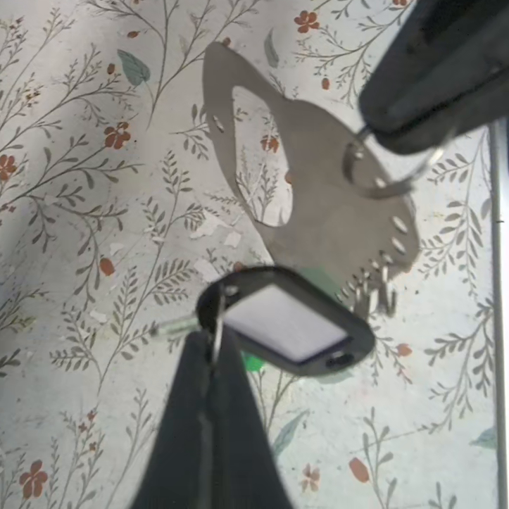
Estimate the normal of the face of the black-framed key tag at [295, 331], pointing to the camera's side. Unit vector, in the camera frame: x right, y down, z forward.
[0.12, 0.80, -0.59]
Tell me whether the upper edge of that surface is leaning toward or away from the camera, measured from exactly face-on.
Toward the camera
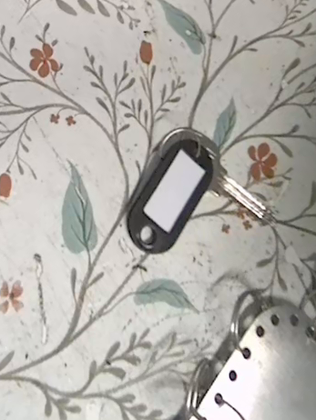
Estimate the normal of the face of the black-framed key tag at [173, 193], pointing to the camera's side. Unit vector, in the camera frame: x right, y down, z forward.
[0.46, -0.02, -0.89]
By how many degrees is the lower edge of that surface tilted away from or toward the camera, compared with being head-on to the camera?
Toward the camera by 3°
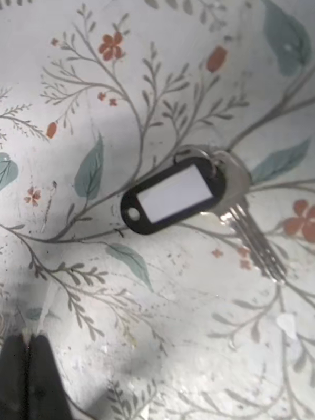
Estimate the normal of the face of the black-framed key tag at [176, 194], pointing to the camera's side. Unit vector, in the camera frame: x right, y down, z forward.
[-0.30, 0.22, -0.93]
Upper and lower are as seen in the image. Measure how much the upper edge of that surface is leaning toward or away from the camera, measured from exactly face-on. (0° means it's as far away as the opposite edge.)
Toward the camera by 11°
